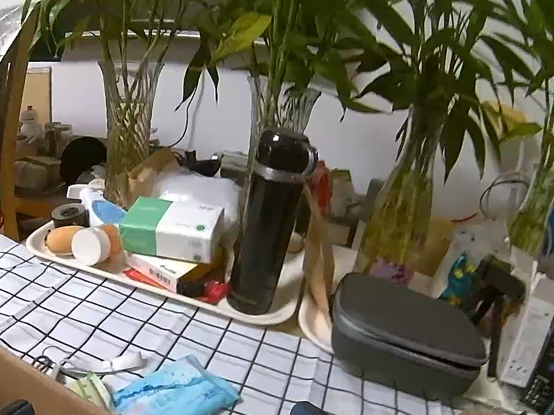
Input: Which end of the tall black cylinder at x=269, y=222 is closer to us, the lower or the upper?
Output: The upper end.
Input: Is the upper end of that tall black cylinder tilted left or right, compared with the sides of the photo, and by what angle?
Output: Right by 13°.
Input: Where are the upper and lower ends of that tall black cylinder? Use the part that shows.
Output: x=288, y=131 and x=246, y=313
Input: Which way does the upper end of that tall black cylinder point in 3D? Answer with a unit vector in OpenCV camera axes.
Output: (0.22, -0.91, -0.36)
